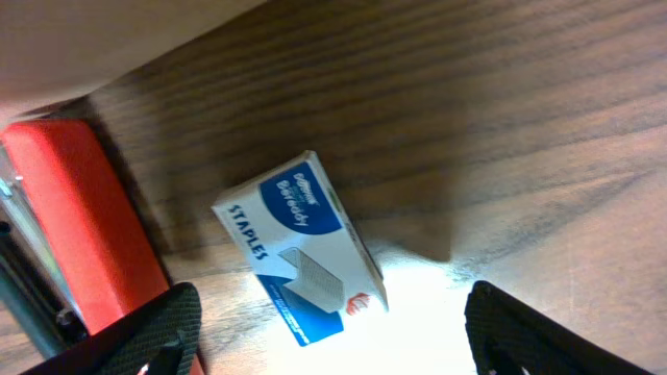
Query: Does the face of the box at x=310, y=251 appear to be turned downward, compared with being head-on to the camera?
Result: yes
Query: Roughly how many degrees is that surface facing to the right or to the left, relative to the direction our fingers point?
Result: to the left by 2°
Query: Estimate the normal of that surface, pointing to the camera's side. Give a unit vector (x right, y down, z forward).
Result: [-0.03, 0.26, -0.96]
